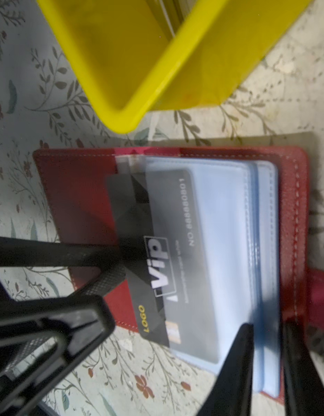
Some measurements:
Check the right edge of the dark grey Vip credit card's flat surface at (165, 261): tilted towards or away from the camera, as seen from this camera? towards the camera
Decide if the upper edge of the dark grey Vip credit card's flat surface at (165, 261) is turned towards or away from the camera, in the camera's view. towards the camera
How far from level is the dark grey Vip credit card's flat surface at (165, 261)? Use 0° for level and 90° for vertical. 3 degrees
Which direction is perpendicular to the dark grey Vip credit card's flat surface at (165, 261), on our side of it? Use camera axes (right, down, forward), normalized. [-0.74, 0.22, -0.64]
